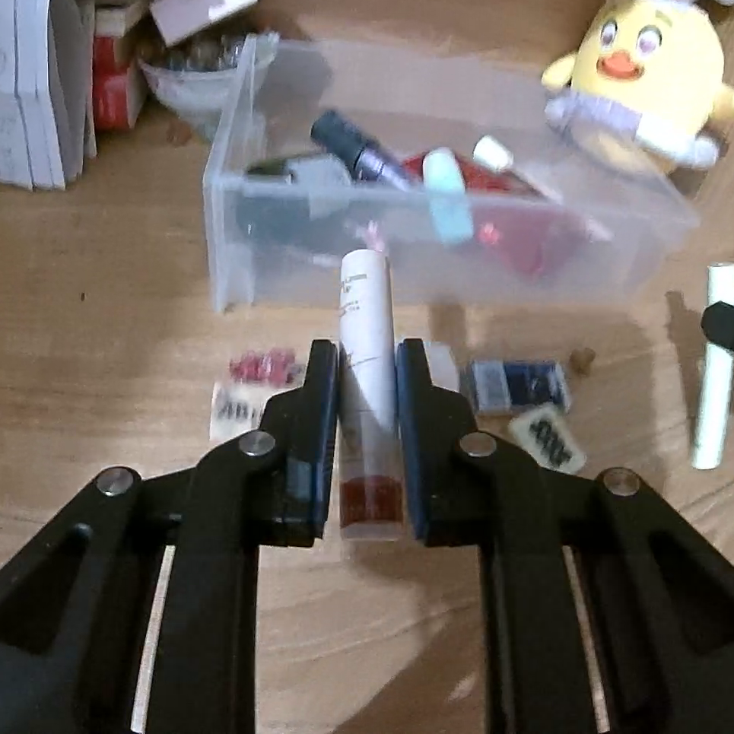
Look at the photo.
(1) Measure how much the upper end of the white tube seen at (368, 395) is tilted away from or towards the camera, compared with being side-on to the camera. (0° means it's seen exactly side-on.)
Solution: 25 degrees away from the camera
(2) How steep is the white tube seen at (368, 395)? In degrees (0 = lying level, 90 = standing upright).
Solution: 6 degrees
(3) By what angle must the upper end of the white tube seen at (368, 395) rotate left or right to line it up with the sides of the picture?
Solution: turn it 1 degree right
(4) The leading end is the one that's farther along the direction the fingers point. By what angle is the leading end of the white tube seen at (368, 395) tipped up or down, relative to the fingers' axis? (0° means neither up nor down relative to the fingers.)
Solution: 33 degrees up
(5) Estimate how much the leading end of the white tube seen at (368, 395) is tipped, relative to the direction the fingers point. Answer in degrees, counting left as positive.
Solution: 1
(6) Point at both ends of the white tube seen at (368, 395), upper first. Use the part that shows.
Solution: (365, 249) and (371, 538)
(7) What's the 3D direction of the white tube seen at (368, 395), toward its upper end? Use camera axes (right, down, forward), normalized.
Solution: [-0.02, -0.90, 0.44]
